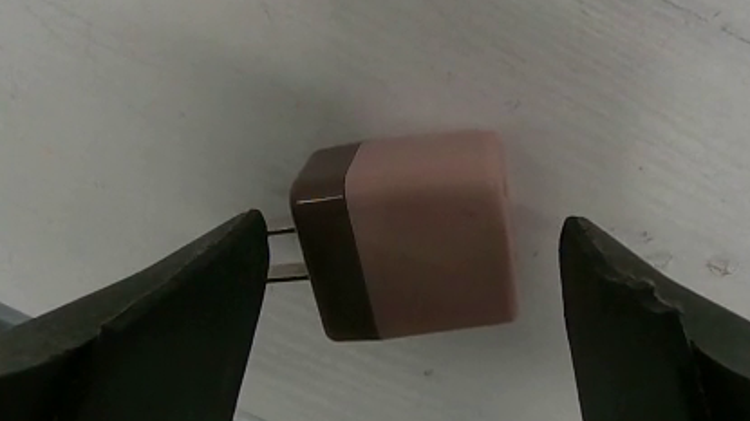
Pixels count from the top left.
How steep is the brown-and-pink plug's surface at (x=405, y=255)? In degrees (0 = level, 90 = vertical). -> 2°
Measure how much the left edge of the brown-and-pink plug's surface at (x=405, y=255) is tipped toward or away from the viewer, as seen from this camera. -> away by 8°
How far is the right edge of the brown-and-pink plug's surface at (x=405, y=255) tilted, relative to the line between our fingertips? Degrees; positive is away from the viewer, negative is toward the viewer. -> -4
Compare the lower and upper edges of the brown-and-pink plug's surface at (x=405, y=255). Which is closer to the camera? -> upper
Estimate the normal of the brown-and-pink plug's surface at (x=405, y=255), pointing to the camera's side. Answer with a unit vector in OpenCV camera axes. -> [-0.15, 0.44, -0.88]
